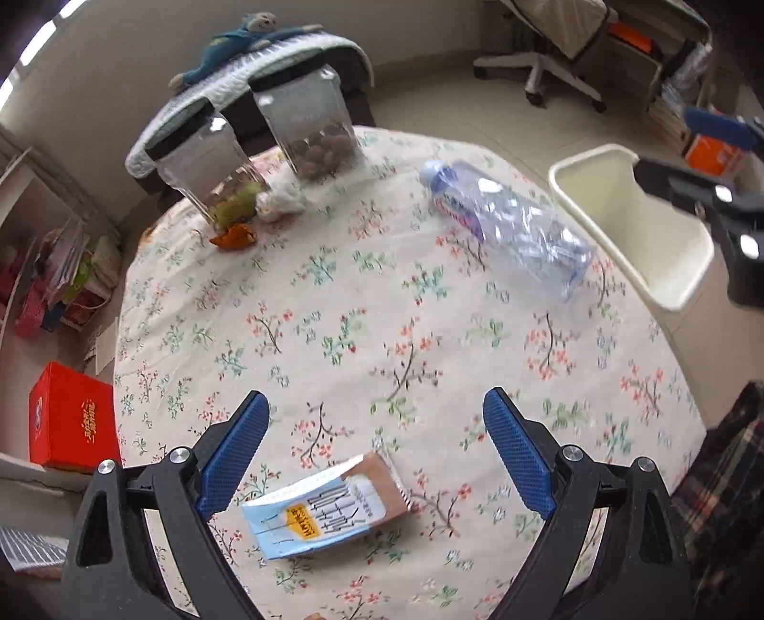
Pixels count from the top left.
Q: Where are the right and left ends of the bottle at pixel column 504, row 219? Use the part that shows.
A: column 581, row 280 and column 421, row 167
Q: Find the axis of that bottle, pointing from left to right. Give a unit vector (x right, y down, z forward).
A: [0.72, 0.62, -0.31]
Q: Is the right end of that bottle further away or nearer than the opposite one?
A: nearer
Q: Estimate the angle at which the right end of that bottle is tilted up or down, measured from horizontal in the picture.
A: 35 deg down
